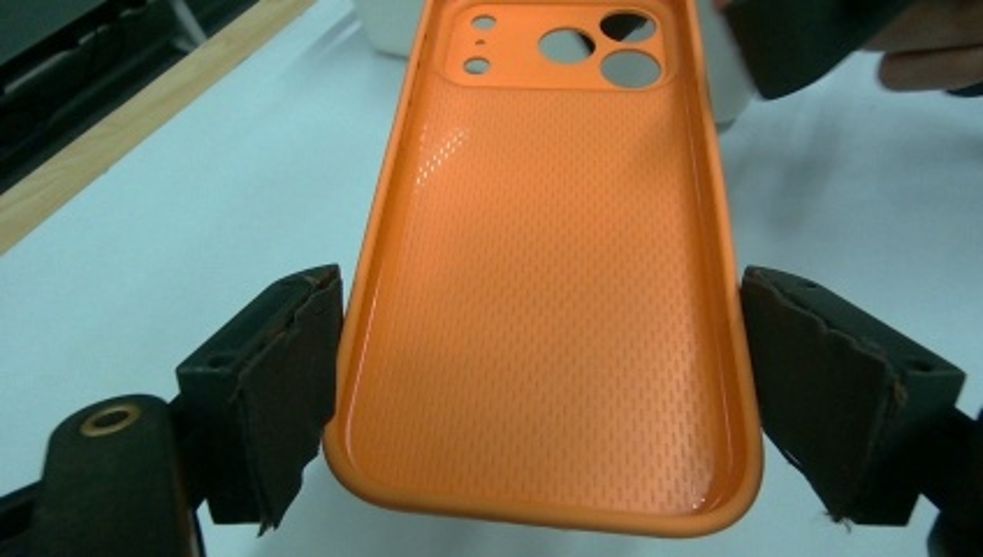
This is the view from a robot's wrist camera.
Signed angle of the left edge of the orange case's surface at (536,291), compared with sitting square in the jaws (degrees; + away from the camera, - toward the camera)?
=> 1
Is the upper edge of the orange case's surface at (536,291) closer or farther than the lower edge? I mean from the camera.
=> farther
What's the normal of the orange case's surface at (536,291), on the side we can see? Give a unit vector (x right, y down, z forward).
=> [-0.01, -0.49, -0.87]
